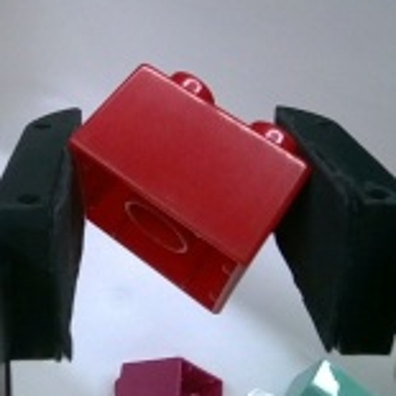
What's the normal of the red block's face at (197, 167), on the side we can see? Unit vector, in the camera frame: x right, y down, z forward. x=0.09, y=-0.31, z=-0.95
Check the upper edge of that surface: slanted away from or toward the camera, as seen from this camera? Away
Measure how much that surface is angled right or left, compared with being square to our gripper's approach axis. Left by 2 degrees
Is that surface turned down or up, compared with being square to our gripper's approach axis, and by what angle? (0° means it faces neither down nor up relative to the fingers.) Up by 45 degrees
